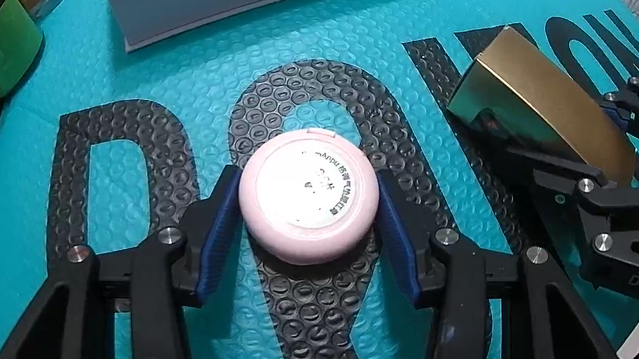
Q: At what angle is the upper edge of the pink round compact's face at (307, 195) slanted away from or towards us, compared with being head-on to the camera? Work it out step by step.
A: Normal (right, down, forward): [0.08, -0.37, -0.92]
Result: 19 deg away
